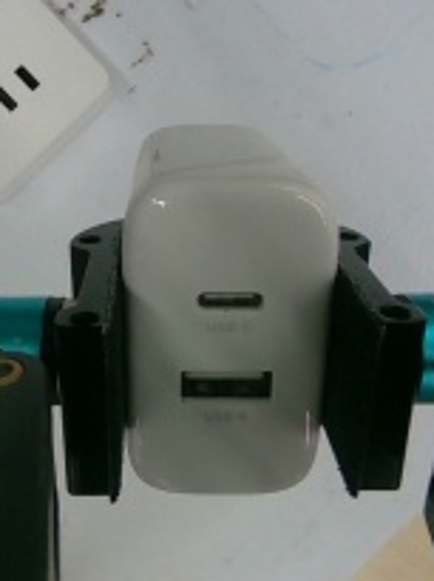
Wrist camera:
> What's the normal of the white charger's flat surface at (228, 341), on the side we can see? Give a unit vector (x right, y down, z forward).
(0.11, 0.30, -0.95)
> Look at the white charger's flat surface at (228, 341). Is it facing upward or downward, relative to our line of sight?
down
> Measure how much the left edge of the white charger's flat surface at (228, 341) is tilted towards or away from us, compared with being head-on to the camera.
towards by 8 deg
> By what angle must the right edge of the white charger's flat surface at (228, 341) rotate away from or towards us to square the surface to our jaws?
0 deg
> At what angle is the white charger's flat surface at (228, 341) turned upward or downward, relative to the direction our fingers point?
up by 5 deg
